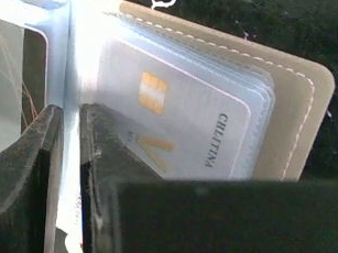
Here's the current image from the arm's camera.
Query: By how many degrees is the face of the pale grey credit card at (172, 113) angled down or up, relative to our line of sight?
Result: Down by 22°.
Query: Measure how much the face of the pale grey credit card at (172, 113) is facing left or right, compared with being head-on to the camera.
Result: Left by 32°.
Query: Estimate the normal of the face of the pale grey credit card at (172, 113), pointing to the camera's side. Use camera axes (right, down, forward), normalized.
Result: x=-0.51, y=0.35, z=-0.78
